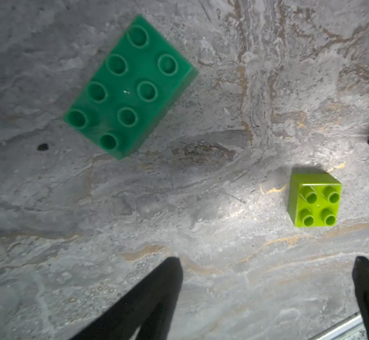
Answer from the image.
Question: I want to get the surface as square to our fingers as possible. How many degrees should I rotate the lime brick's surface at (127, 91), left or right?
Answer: turn it 10° left

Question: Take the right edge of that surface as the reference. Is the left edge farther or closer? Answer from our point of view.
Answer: farther

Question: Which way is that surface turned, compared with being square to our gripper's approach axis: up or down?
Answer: up

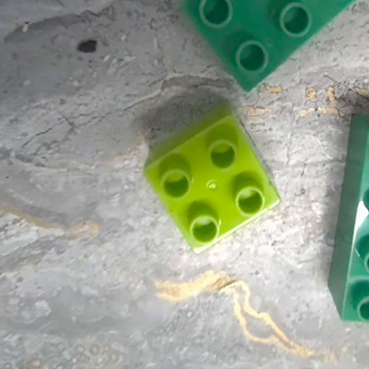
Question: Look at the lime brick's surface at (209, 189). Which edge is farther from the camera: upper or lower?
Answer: lower

